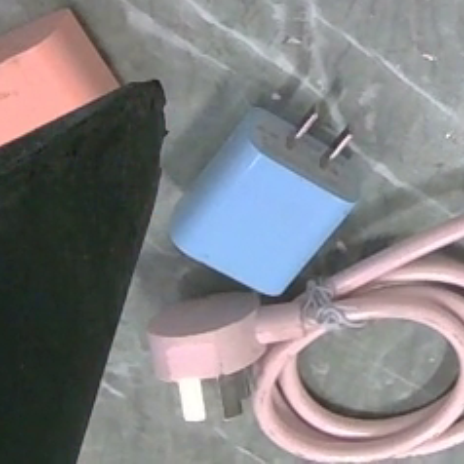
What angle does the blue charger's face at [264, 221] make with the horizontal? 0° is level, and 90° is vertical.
1°.
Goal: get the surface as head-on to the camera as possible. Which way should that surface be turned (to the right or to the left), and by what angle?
Turn it to the right by 3°.
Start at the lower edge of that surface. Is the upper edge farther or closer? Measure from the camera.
Closer.
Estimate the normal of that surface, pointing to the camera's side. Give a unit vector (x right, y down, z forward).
x=-0.07, y=0.59, z=-0.80
